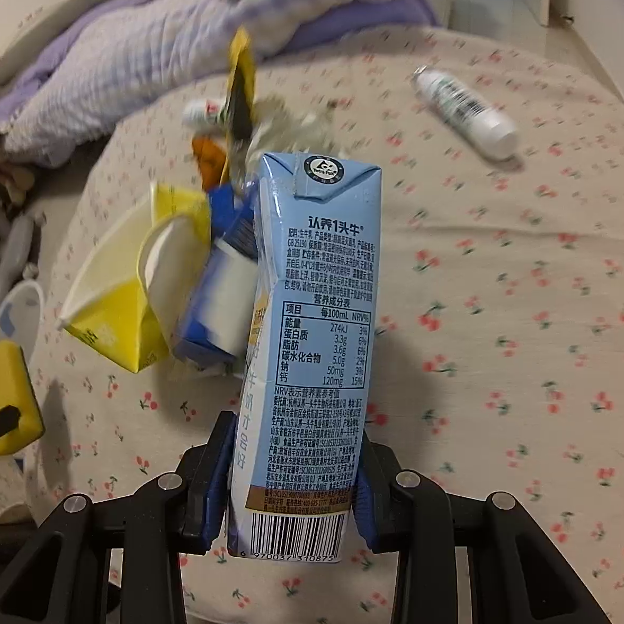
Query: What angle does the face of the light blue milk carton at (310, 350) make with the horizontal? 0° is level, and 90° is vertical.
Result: 28°.
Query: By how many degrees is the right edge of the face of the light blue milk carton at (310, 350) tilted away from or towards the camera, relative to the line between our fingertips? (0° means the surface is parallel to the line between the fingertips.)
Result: Away from the camera by 5°.
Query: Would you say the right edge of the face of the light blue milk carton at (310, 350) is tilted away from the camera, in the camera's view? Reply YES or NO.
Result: YES
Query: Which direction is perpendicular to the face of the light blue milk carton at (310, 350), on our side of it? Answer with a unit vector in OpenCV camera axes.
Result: [0.16, -0.07, -0.98]
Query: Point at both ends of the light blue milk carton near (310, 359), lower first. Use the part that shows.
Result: (287, 564) and (326, 154)
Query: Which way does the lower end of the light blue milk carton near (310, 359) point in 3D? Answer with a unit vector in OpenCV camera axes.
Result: [-0.09, 0.99, -0.08]
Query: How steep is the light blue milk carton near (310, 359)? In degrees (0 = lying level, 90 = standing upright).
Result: 15°.
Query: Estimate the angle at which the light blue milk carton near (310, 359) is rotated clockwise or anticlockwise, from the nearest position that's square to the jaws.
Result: Clockwise by 5°.
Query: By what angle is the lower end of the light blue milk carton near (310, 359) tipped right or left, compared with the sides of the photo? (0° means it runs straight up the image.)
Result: Left by 5°.
